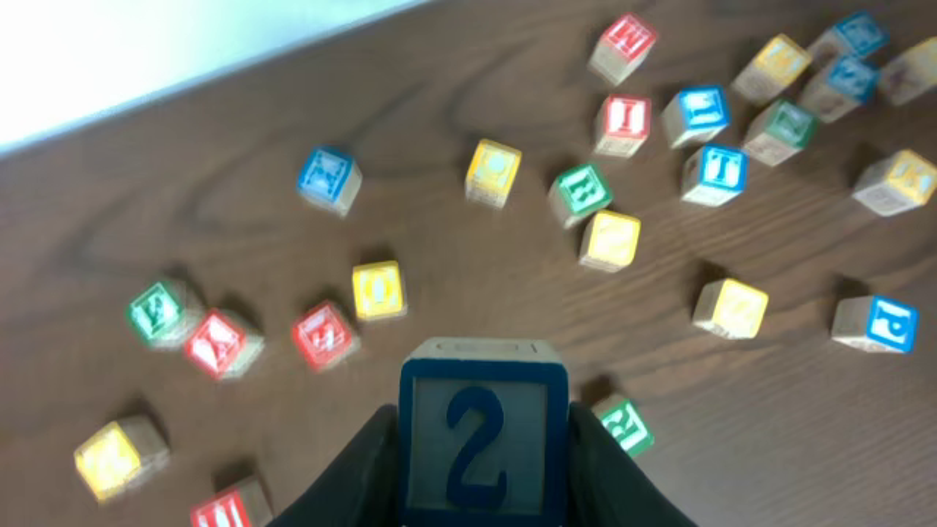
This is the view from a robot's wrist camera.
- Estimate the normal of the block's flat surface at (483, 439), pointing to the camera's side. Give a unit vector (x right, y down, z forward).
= x=-0.06, y=-0.07, z=-1.00
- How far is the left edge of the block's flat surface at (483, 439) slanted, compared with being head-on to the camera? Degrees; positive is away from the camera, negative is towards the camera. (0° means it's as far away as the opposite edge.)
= 2
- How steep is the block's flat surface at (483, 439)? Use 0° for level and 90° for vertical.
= 8°
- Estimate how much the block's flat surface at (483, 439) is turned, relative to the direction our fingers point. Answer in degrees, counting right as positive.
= -3
